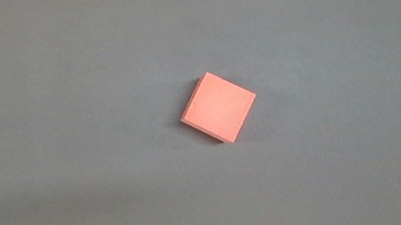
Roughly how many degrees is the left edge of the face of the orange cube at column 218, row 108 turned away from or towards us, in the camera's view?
5 degrees towards
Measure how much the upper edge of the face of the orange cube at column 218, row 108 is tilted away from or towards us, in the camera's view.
1 degree away
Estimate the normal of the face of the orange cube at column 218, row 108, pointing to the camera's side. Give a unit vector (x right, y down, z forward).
x=0.05, y=-0.01, z=-1.00
